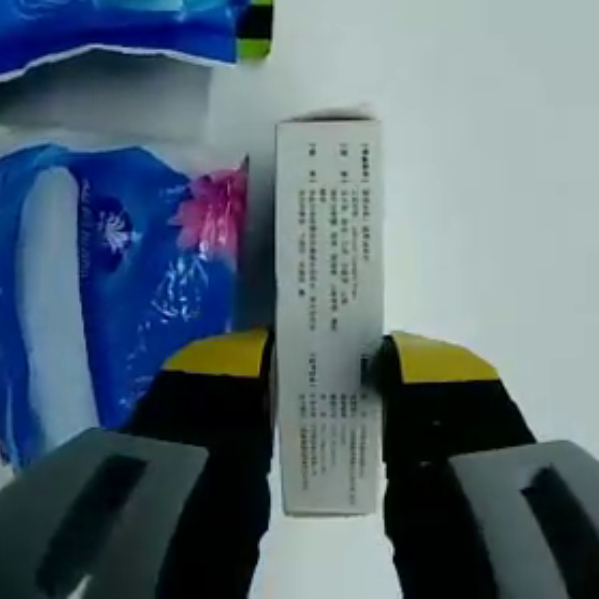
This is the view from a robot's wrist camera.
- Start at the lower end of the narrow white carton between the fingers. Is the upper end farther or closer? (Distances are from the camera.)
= Closer.
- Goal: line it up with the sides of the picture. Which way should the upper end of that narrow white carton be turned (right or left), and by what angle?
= 0°.
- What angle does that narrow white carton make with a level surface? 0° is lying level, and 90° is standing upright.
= 6°.
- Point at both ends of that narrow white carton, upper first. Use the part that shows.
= (331, 118) and (328, 515)
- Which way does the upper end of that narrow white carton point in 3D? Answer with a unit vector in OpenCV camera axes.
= [0.01, -1.00, -0.09]
